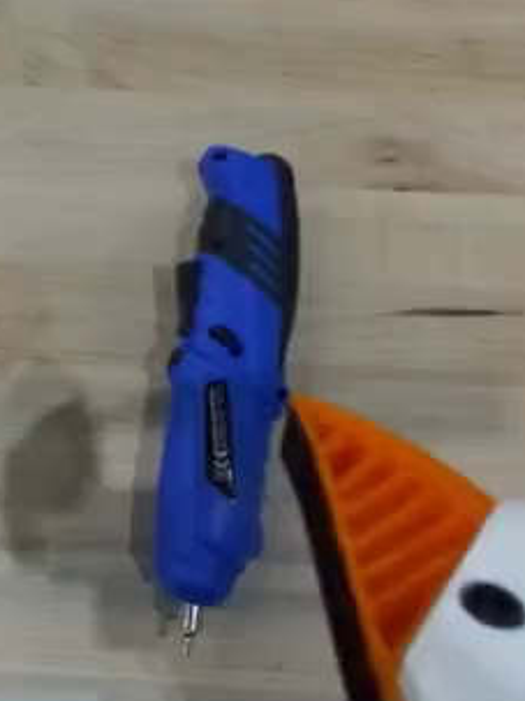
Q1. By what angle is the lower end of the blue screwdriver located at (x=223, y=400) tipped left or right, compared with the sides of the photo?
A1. 7° left

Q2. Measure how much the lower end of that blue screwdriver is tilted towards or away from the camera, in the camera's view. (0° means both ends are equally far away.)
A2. 5° towards

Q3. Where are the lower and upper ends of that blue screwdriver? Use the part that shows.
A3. (x=189, y=654) and (x=255, y=149)

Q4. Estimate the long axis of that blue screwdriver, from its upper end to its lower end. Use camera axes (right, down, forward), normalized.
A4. x=-0.12, y=0.98, z=-0.14

